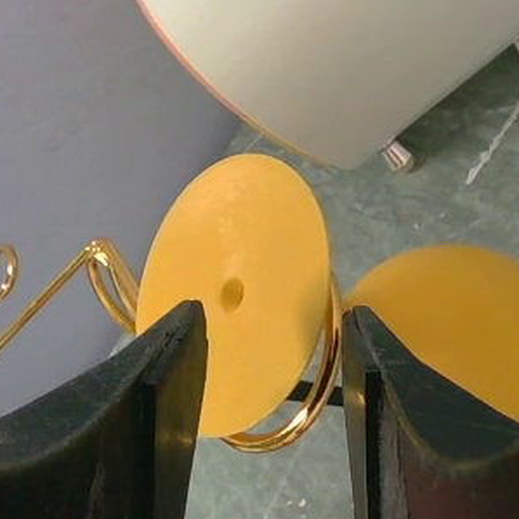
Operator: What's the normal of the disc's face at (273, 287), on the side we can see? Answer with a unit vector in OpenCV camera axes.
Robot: [-0.66, -0.23, -0.72]
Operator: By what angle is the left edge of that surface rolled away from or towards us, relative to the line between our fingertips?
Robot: Away from us by 38 deg
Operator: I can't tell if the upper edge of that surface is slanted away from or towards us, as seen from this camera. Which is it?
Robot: Away from us
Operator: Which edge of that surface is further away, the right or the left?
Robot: The left edge
